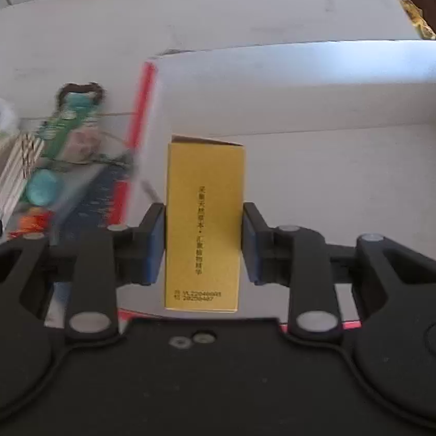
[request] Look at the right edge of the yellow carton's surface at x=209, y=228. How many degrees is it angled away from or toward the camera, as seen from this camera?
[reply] 4 degrees away
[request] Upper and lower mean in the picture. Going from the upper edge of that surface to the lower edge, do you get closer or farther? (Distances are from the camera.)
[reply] farther
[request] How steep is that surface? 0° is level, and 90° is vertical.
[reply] 36 degrees
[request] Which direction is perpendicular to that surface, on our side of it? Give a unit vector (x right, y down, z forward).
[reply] x=0.10, y=0.14, z=-0.99
